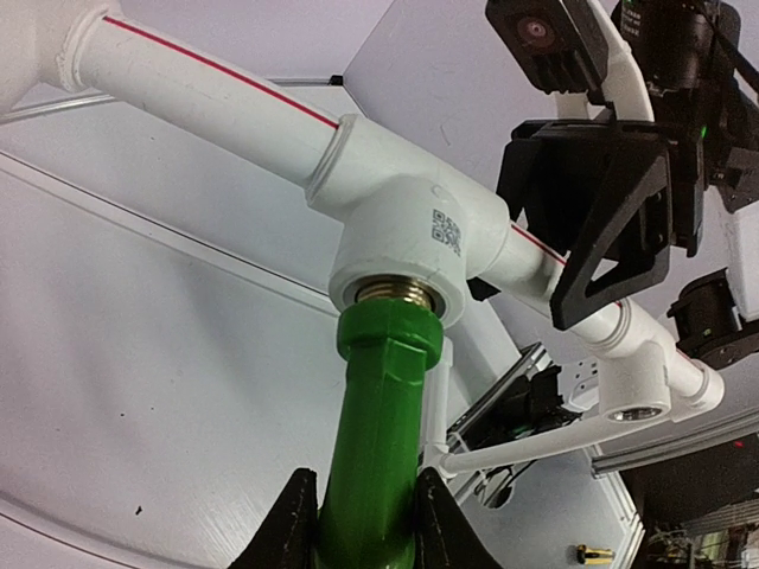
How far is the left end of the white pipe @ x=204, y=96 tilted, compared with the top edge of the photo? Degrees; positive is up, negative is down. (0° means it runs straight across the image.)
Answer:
26
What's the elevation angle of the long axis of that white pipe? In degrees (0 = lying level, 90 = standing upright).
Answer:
2°
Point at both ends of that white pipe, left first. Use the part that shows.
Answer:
x=82, y=41 and x=322, y=156
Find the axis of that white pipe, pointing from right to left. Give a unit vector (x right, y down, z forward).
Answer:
(-0.83, -0.40, -0.38)
